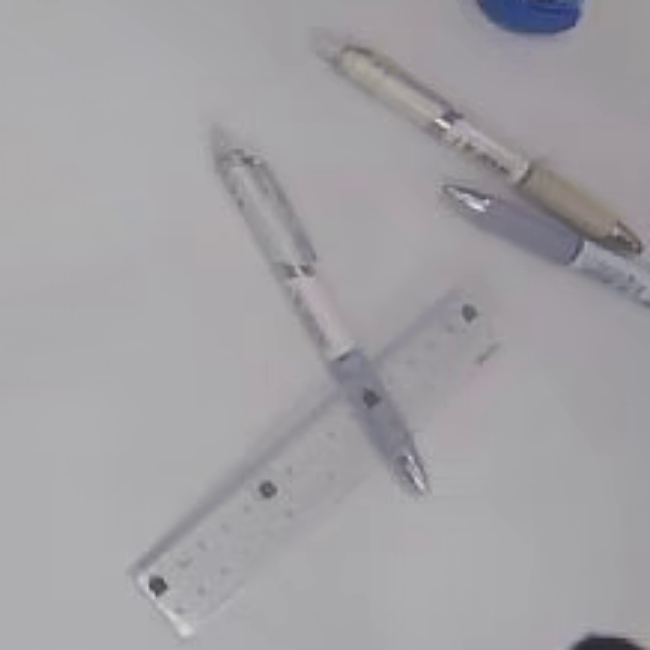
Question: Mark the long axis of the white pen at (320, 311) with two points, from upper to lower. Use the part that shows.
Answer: (222, 127) and (420, 495)

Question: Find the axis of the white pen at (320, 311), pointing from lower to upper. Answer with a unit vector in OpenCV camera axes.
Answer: [-0.47, -0.88, 0.11]

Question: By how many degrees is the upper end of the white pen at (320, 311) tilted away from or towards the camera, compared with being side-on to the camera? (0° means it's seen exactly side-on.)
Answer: 7 degrees away from the camera.

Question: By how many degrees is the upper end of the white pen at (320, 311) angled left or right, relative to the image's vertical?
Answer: 28 degrees left.

